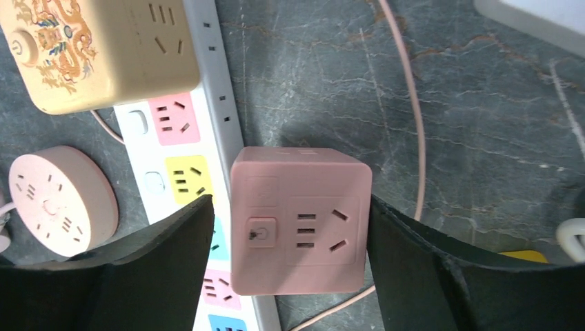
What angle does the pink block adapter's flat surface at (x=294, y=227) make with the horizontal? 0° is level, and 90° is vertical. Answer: 27°.
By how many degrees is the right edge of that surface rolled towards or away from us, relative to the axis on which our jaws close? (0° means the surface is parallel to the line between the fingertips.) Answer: Away by 5°.
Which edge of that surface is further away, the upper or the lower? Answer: Lower.
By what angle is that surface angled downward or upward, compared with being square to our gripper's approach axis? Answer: Up by 41°.
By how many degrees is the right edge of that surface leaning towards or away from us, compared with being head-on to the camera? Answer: Away by 6°.
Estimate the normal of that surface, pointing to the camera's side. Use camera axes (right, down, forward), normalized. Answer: [0.09, 0.16, -0.98]
